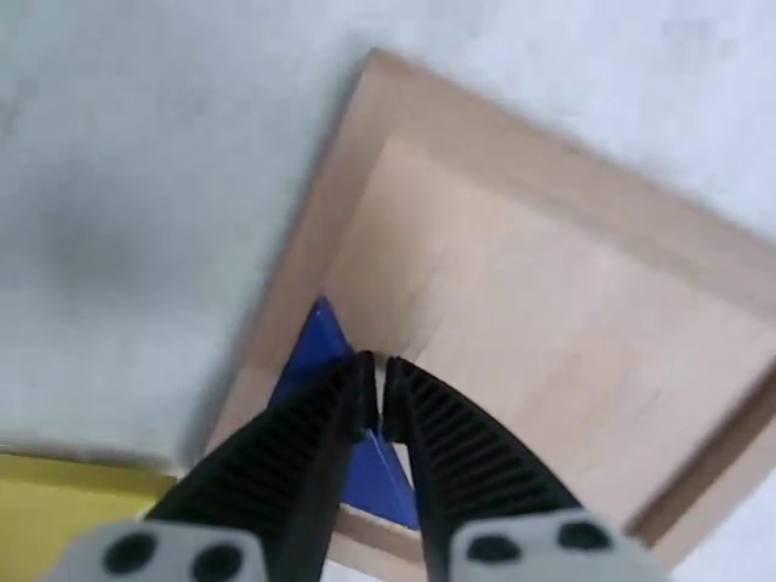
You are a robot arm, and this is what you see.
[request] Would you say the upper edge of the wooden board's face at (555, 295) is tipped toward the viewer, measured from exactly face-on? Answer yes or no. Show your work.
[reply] Normal (right, down, forward): x=-0.06, y=0.39, z=-0.92
Result: Yes
